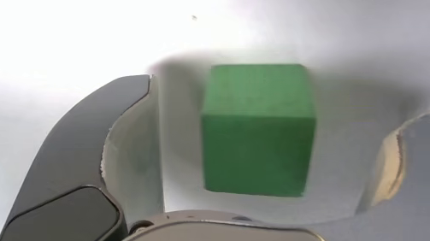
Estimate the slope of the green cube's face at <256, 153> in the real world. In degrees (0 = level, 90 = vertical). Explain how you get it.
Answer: Normal (right, down, forward): [-0.01, 0.46, -0.89]
Up: [-0.07, 0.58, -0.81]
Result: 9 degrees
